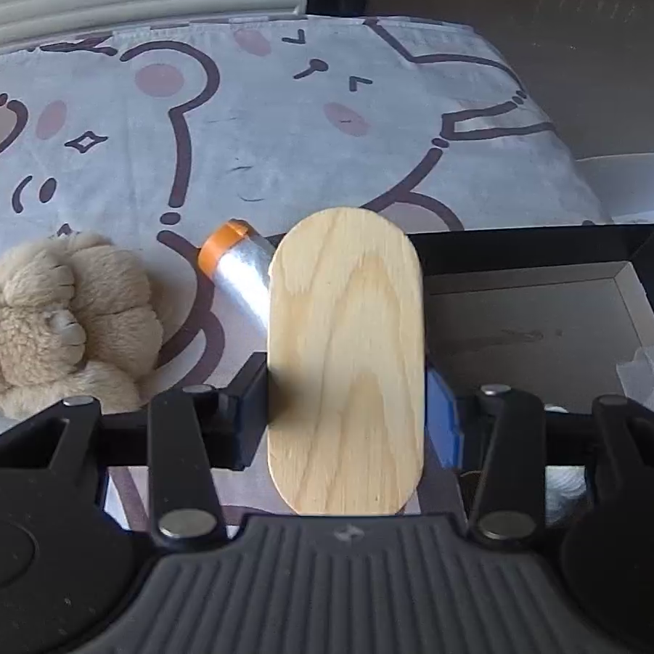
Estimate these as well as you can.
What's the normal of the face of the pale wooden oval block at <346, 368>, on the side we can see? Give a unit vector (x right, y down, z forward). (-0.09, -0.01, -1.00)
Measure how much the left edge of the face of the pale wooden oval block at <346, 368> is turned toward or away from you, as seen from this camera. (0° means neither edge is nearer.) Away by 3°.
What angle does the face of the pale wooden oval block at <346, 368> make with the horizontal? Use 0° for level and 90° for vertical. 28°.
